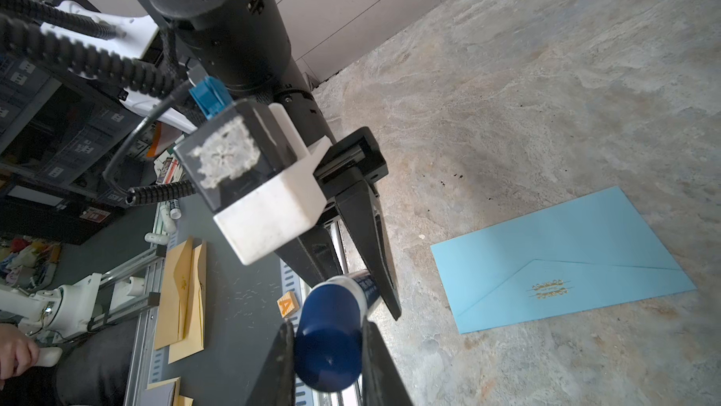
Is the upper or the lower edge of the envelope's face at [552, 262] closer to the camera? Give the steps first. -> Normal (right, down, forward): x=-0.40, y=-0.35, z=-0.85
Result: lower
